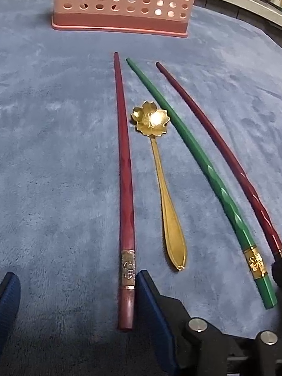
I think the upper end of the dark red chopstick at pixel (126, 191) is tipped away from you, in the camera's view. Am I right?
yep
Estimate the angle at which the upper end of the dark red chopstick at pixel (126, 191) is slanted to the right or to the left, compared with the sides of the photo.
2 deg to the left
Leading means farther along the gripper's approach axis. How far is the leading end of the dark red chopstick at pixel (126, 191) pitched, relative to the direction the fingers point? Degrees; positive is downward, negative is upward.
-46
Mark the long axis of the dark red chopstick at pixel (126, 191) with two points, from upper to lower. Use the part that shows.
(116, 52) and (124, 330)
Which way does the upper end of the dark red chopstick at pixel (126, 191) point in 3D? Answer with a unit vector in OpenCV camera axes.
x=-0.05, y=-0.83, z=0.55
